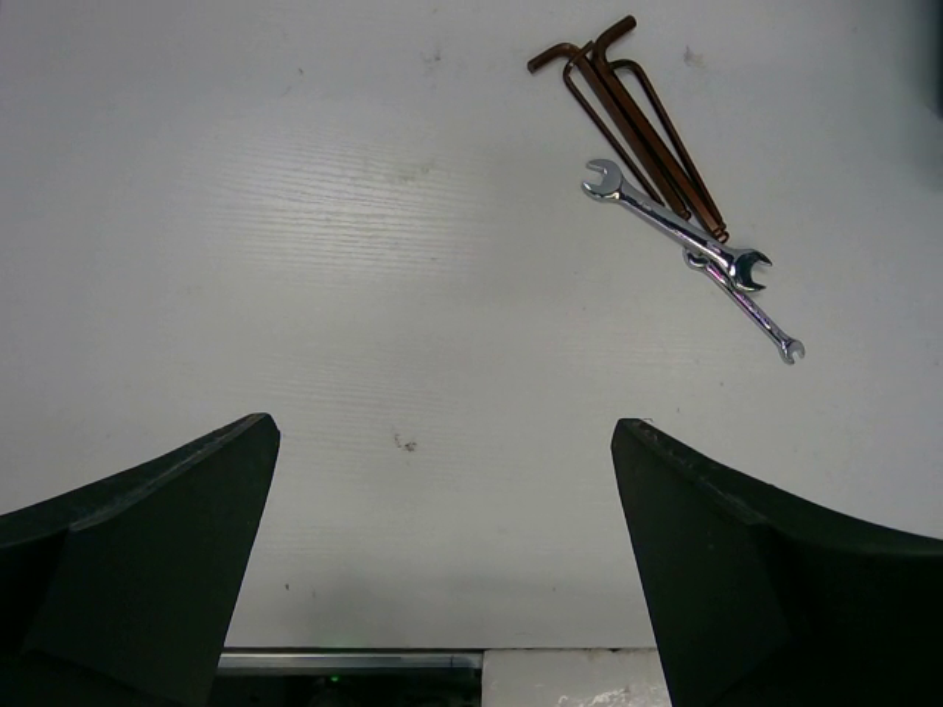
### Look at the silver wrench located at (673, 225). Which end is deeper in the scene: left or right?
the right end

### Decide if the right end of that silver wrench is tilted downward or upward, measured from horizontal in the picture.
downward

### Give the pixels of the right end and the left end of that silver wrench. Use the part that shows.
(766, 284) and (584, 168)

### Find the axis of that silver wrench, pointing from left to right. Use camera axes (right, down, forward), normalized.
x=0.86, y=0.50, z=0.09

